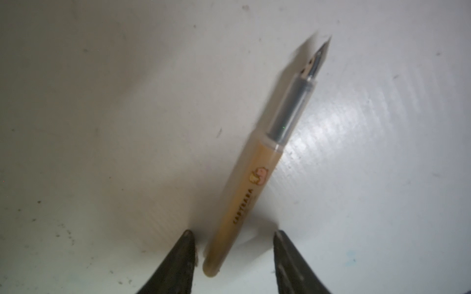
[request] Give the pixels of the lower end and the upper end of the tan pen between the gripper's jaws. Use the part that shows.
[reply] 204,273 and 326,37
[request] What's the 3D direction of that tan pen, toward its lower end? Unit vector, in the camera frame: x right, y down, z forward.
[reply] [-0.43, 0.87, 0.23]
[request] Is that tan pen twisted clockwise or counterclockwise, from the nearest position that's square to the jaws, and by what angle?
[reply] CW by 26°.
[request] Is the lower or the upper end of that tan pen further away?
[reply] Lower.
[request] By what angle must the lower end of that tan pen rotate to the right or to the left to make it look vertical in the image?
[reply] Turn it right by 27°.
